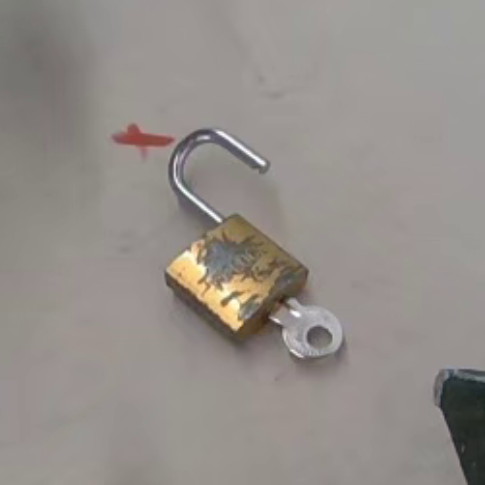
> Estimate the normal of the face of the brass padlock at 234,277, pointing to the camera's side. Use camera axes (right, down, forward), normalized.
(0.05, -0.55, -0.83)
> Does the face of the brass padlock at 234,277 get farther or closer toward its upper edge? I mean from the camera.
Farther.
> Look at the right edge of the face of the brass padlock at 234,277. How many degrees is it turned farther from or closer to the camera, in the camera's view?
Farther from the camera by 3°.
